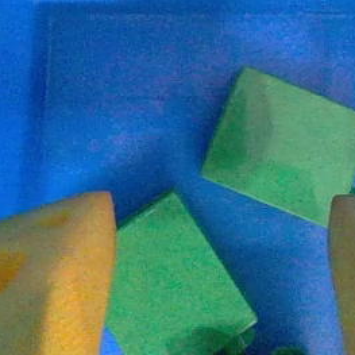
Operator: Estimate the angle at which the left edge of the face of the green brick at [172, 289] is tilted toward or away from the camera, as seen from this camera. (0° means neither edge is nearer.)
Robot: Away by 4°
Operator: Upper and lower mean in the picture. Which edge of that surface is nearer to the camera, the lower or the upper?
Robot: Upper
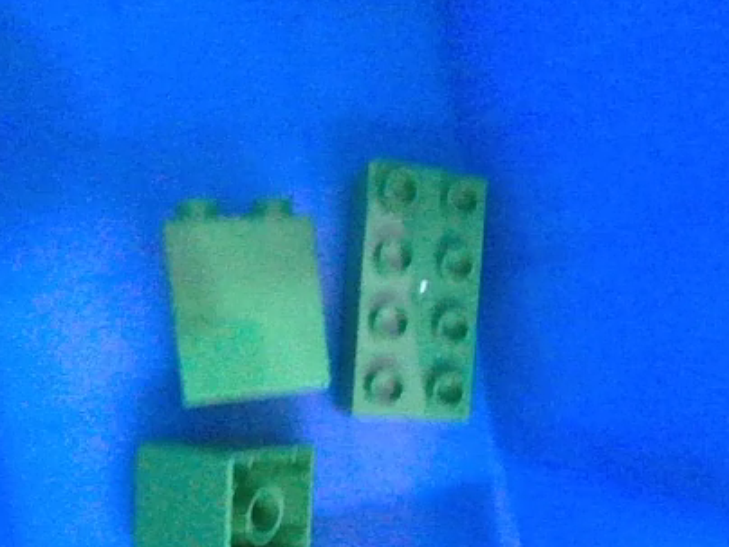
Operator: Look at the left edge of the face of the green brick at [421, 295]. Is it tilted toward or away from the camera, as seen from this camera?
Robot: Toward
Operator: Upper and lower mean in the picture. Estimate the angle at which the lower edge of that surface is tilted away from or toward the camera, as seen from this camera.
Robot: Toward by 5°
